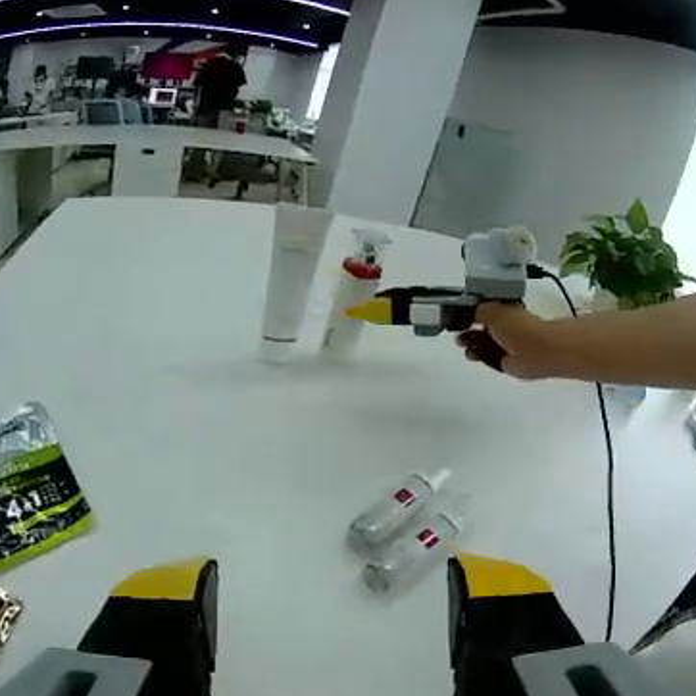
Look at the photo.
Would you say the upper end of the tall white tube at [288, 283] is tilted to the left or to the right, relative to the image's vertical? right
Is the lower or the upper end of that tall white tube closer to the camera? upper
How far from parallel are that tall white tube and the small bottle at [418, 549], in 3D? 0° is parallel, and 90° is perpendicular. 86 deg
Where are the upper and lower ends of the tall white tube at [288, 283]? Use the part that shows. [304, 205] and [274, 361]
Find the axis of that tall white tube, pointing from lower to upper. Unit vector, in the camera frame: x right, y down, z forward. (0.24, -0.83, -0.50)
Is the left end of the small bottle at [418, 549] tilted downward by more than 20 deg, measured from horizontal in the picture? yes
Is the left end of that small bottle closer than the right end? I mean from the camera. yes
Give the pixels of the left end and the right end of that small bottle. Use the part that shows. [368, 586] and [465, 509]
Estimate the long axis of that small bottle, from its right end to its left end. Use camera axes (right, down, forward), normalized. (-0.74, 0.24, -0.62)
